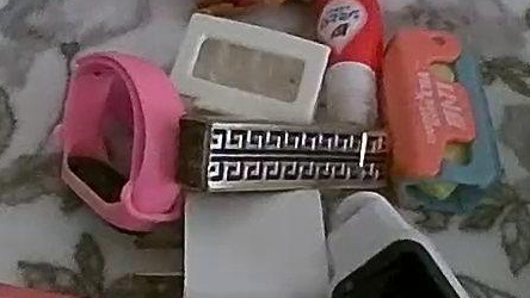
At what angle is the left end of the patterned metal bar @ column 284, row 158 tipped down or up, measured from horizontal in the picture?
up by 2 degrees
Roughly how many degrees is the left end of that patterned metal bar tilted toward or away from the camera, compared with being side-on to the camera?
toward the camera by 43 degrees
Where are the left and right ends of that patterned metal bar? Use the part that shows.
column 178, row 156 and column 389, row 162
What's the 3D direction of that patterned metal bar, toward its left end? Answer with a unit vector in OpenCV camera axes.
[-0.76, -0.02, -0.65]
